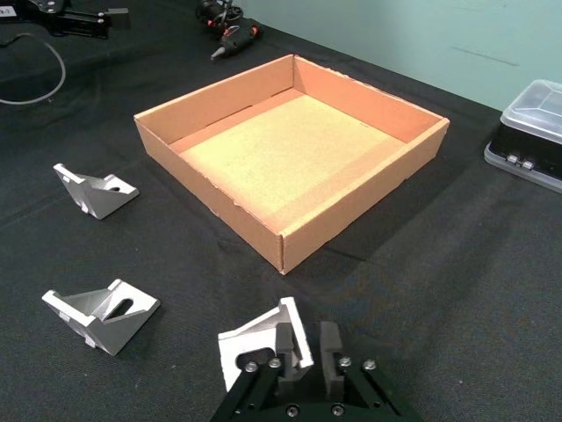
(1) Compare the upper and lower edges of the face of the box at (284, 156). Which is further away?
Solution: the upper edge
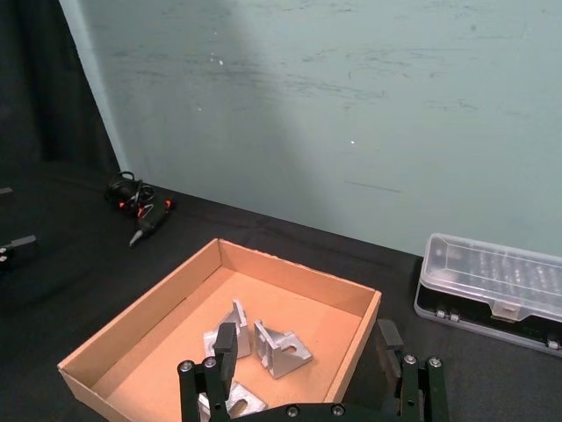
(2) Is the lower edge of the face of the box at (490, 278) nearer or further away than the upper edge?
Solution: nearer
